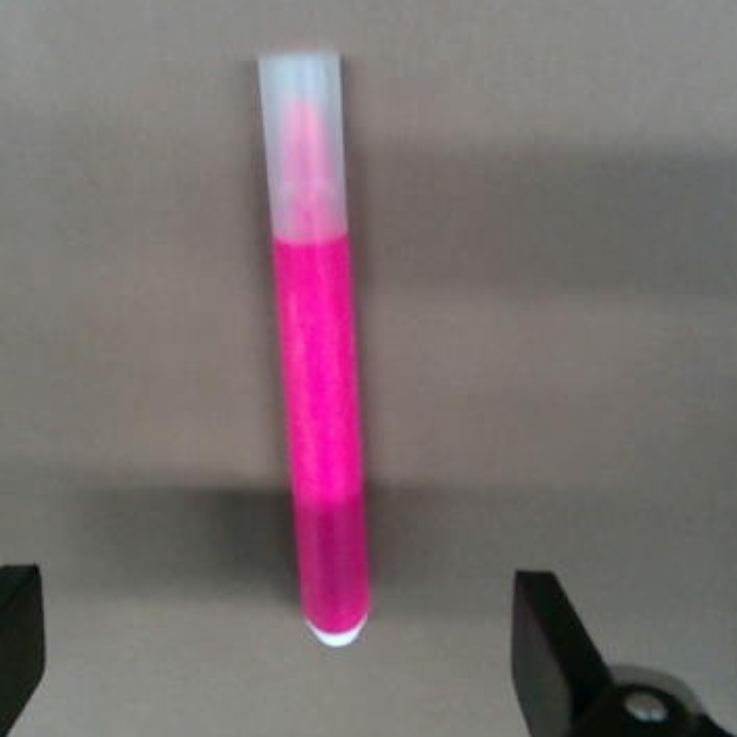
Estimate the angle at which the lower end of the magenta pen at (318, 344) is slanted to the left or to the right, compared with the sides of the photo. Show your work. Ends: lower (340, 646); upper (296, 53)
Result: right by 4°
